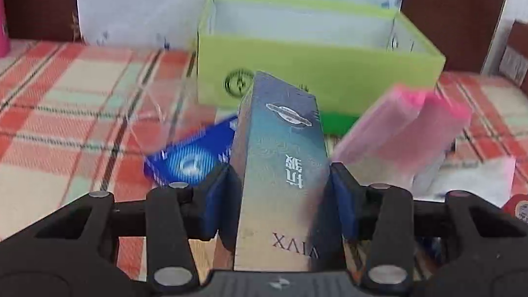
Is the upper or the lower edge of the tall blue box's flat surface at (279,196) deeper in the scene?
Upper.
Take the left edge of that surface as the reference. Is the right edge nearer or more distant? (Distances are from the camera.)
More distant.
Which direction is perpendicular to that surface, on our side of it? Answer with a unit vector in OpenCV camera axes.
[0.35, -0.71, -0.61]
